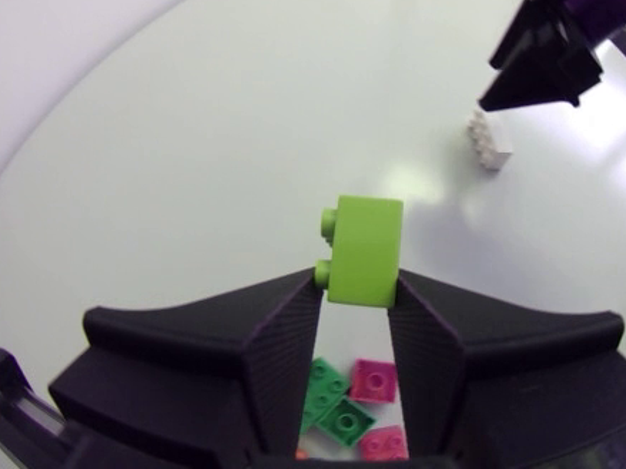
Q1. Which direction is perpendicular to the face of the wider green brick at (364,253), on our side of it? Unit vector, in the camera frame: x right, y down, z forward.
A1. (-0.16, -0.09, -0.98)

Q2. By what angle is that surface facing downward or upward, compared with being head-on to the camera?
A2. Up by 2 degrees.

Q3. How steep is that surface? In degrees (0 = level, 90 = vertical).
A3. 16 degrees.

